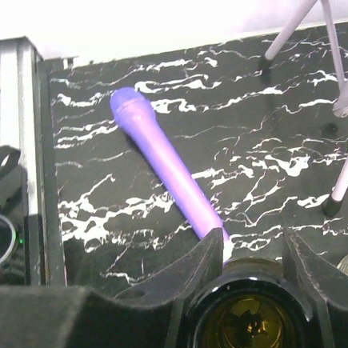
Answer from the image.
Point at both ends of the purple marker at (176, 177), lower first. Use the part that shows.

(229, 255) and (116, 90)

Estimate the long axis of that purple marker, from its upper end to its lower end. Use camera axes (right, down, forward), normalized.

(0.51, 0.77, -0.38)

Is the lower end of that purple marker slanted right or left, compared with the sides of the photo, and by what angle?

34 degrees right.

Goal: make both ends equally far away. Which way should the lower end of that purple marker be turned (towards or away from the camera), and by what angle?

Turn it 24 degrees away from the camera.

